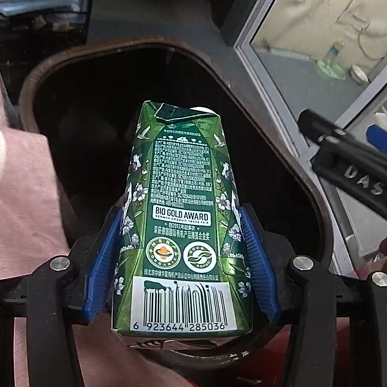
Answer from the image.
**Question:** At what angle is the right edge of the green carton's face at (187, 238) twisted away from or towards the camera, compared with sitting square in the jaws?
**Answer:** 9° away

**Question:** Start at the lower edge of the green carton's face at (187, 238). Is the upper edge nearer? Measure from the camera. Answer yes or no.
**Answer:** no

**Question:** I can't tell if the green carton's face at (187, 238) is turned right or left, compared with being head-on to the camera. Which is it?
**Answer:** right

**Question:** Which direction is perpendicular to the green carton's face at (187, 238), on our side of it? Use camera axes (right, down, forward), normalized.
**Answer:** x=0.20, y=-0.56, z=-0.80

